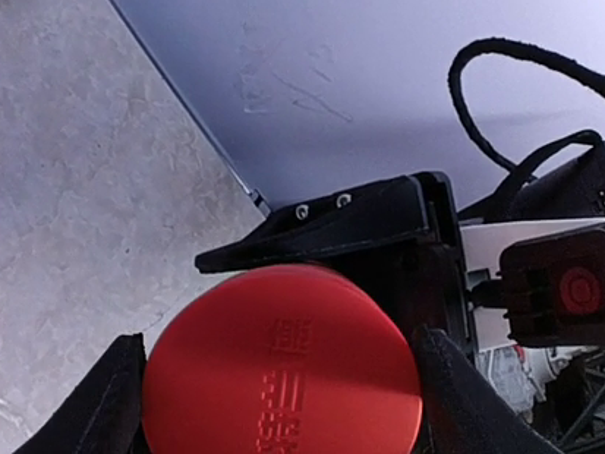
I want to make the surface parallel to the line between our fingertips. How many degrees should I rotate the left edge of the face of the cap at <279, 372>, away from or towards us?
0 degrees
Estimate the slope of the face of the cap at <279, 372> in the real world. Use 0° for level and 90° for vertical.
53 degrees
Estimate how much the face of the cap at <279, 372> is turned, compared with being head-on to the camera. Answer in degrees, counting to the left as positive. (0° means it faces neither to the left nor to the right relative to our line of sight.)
0
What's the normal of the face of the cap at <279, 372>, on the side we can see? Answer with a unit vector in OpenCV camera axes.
(0.05, -0.16, -0.99)
